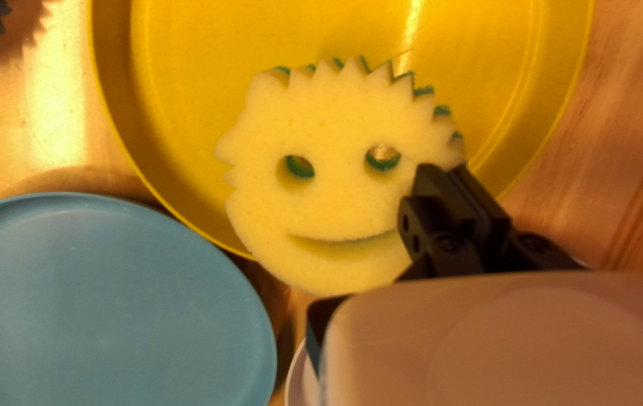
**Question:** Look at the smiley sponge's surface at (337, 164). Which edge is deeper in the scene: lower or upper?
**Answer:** Lower

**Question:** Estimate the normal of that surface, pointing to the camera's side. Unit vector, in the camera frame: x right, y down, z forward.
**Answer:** x=-0.02, y=0.35, z=-0.94

